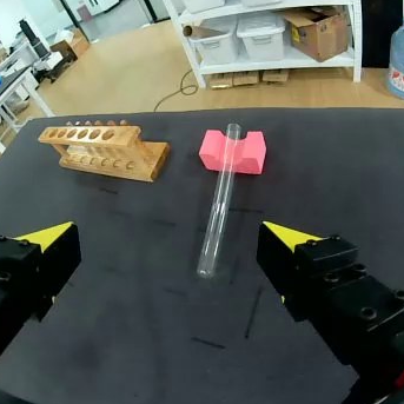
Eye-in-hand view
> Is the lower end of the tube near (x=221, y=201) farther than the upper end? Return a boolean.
False
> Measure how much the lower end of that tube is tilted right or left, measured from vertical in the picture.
11° left
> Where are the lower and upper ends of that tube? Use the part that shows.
(x=204, y=277) and (x=233, y=123)
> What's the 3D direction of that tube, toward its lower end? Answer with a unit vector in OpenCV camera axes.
[-0.20, 0.94, -0.28]
